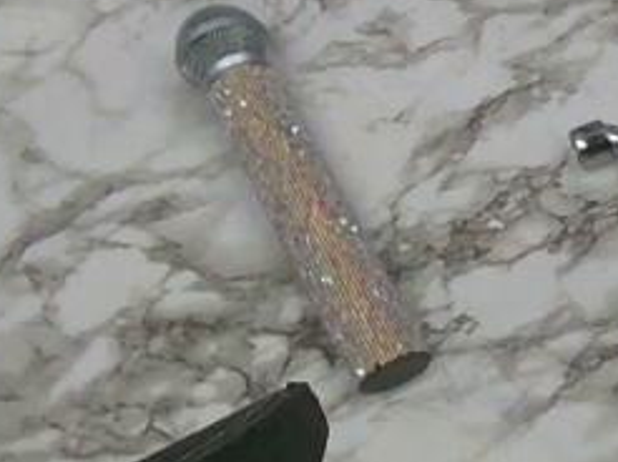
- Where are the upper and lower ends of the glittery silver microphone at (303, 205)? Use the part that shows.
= (203, 9) and (396, 385)
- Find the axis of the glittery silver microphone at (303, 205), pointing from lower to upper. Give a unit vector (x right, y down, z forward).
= [-0.38, -0.79, 0.48]
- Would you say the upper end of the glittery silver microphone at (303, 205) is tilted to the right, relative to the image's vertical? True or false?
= False
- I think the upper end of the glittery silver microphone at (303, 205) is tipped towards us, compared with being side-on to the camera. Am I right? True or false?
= False
